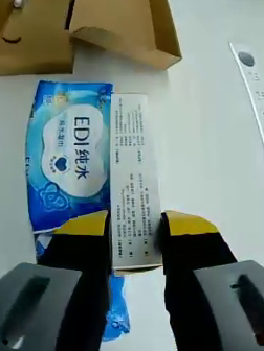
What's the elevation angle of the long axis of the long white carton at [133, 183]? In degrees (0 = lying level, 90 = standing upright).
11°

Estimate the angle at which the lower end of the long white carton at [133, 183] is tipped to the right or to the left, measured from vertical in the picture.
To the right by 3°

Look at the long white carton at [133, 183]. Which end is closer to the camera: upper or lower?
The lower end

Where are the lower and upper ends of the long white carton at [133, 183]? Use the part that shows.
[138, 271] and [128, 94]

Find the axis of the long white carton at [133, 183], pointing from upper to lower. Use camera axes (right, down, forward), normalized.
[0.04, 0.94, -0.33]

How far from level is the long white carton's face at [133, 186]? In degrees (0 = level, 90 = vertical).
12°

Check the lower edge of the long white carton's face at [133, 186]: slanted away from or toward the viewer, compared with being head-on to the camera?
Toward the viewer

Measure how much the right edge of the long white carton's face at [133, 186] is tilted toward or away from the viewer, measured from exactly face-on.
Away from the viewer by 1°

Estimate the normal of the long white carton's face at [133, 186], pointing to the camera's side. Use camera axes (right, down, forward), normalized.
[0.01, -0.33, -0.94]

